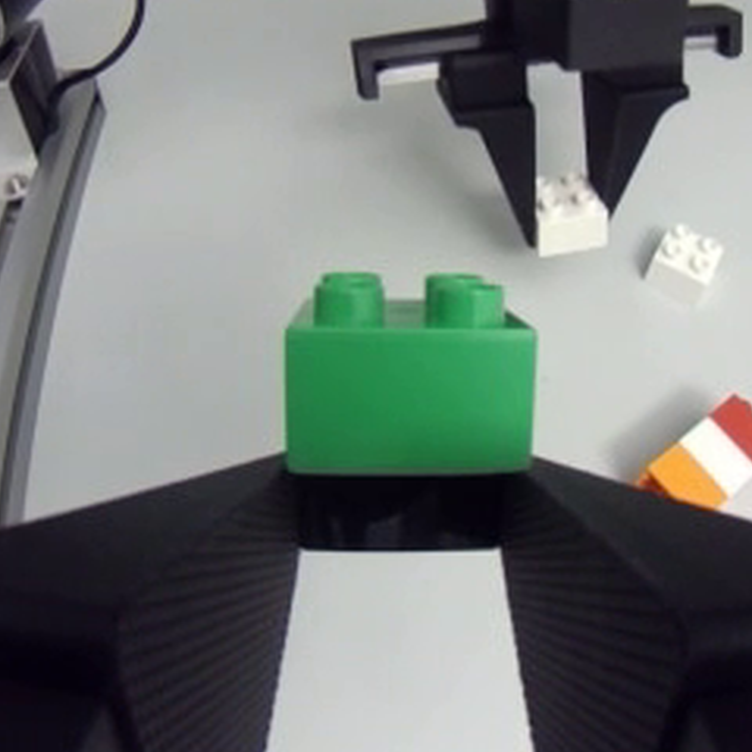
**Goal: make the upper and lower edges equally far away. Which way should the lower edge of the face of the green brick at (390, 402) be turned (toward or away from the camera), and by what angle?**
turn it toward the camera by 10°

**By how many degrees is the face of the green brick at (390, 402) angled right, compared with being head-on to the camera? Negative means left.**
2

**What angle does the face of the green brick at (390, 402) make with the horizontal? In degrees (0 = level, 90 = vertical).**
40°

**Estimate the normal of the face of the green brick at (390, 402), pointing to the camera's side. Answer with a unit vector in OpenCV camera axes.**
[0.02, 0.14, -0.99]

